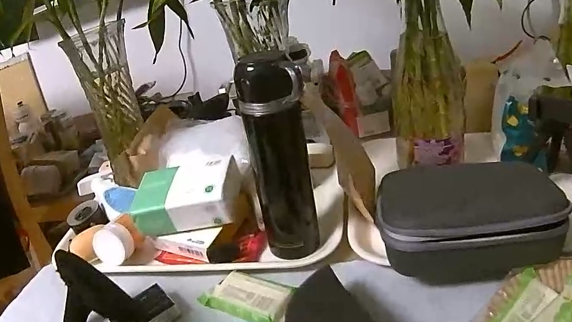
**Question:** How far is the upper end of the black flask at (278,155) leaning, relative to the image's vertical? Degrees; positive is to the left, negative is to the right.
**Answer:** 9

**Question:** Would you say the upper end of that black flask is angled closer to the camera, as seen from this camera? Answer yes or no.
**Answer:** Yes

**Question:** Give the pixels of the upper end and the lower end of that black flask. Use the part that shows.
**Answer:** (261,52) and (296,258)

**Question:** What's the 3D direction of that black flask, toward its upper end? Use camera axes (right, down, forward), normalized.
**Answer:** x=-0.14, y=-0.87, z=-0.48

